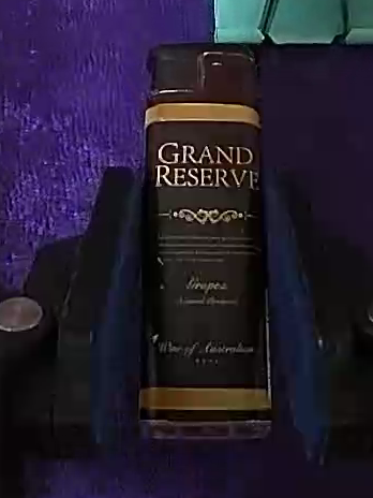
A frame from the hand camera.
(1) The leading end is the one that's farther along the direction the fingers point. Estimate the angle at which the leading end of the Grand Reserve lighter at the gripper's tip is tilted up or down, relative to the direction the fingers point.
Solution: 42 deg up
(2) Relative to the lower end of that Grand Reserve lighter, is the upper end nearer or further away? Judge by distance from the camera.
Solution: Further away
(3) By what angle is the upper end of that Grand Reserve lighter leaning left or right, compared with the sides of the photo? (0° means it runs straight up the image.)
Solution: 1 deg left
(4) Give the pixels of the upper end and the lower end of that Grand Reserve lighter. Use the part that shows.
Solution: x=204, y=45 and x=208, y=436
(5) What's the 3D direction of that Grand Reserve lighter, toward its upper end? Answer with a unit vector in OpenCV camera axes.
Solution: (0.00, -0.97, 0.22)
